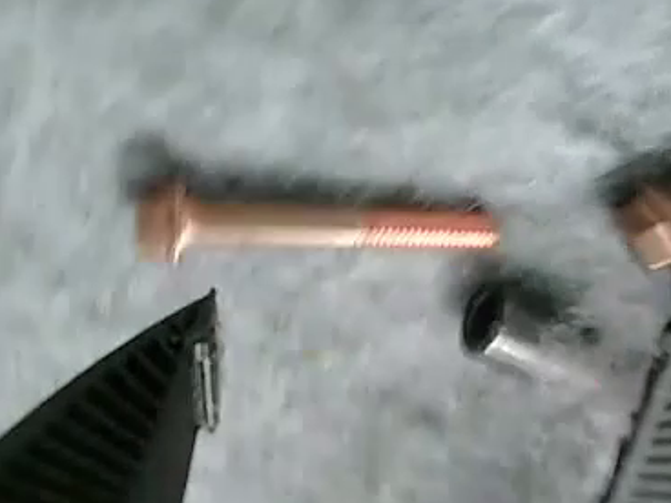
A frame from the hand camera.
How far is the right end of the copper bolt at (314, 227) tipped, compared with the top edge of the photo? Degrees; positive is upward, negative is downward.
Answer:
-2
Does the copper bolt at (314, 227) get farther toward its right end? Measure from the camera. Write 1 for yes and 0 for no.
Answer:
1
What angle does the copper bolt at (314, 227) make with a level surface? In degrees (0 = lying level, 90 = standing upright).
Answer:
3°
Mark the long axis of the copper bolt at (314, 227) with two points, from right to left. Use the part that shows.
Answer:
(498, 232) and (137, 221)
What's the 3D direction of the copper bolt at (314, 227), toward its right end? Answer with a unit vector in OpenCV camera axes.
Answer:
(0.99, 0.03, 0.16)
